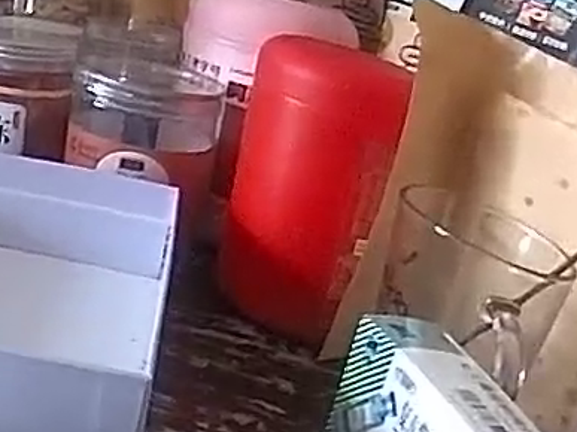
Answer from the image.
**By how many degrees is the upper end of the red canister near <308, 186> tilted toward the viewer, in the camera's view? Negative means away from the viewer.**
13

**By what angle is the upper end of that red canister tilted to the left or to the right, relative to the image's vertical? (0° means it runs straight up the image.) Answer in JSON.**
{"direction": "right", "degrees": 14}

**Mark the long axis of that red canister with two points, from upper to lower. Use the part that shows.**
<341, 44> and <269, 328>

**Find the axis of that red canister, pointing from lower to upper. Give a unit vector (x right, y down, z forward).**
[0.28, -0.92, -0.26]

